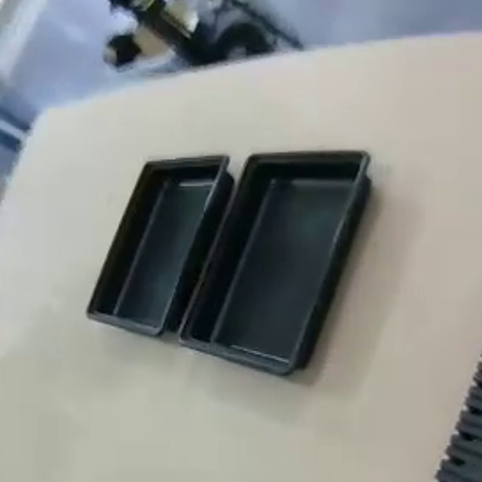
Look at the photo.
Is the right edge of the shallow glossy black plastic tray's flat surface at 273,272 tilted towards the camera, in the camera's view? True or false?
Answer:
true
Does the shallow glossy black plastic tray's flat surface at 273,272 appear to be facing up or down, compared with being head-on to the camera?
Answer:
up
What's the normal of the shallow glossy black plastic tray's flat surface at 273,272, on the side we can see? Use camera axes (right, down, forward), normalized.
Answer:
x=-0.64, y=-0.43, z=-0.64
